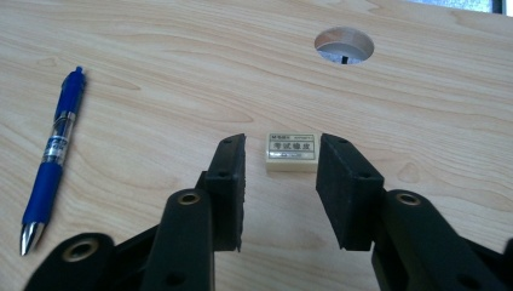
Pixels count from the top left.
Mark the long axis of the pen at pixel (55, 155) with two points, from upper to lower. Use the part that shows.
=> (80, 67) and (25, 255)
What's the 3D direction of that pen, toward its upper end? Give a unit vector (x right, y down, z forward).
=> x=-0.17, y=-0.83, z=0.54
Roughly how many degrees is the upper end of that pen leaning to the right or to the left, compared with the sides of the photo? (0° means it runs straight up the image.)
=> 16 deg right
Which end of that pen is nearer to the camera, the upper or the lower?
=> lower
